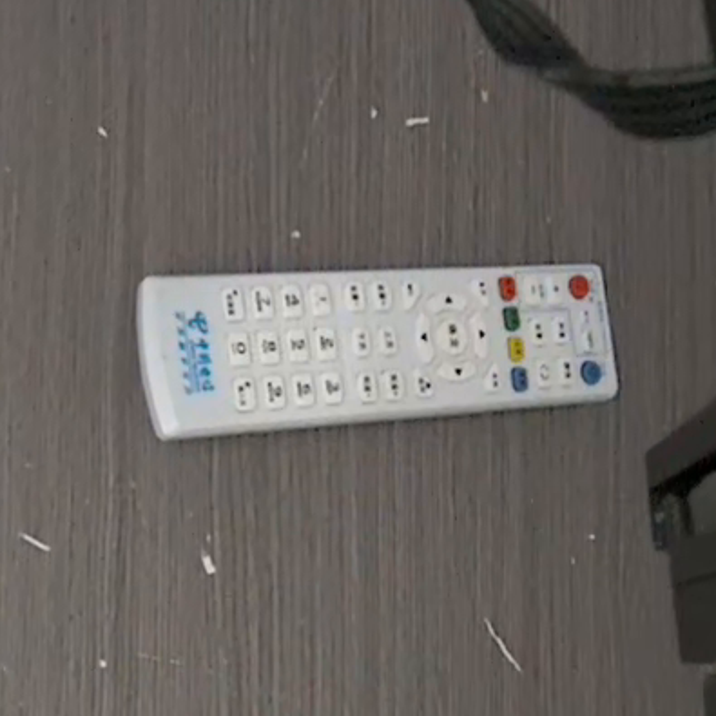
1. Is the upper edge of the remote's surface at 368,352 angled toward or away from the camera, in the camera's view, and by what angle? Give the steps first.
Normal (right, down, forward): (0.41, -0.20, -0.89)
Result: 13 degrees away from the camera
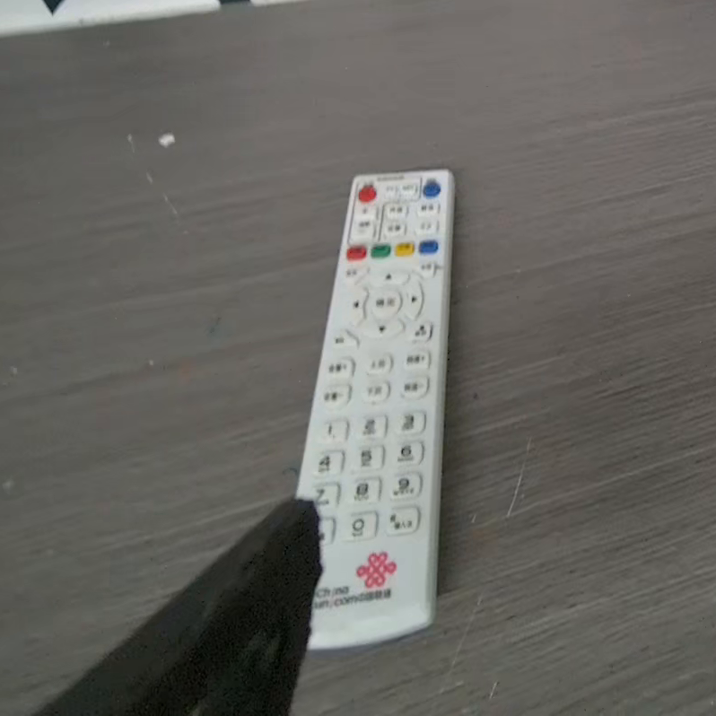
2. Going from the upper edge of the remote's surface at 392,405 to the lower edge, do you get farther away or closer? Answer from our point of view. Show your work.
Normal (right, down, forward): (-0.30, -0.44, -0.85)
Result: closer
